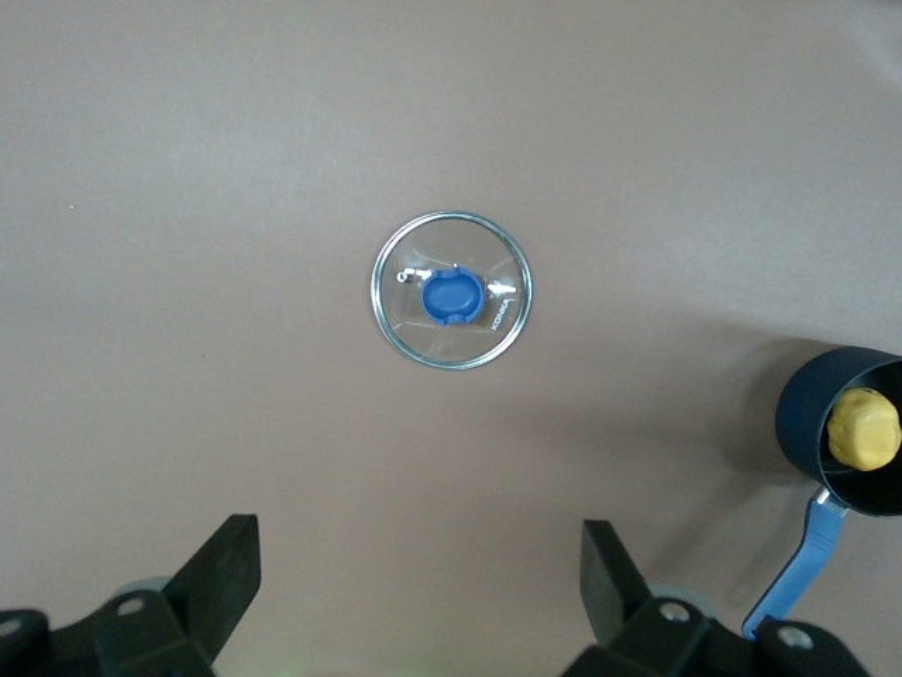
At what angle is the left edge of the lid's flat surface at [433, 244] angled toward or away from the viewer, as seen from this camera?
2° away from the viewer

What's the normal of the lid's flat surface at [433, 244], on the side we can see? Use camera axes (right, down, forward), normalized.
(0.00, 0.17, -0.99)

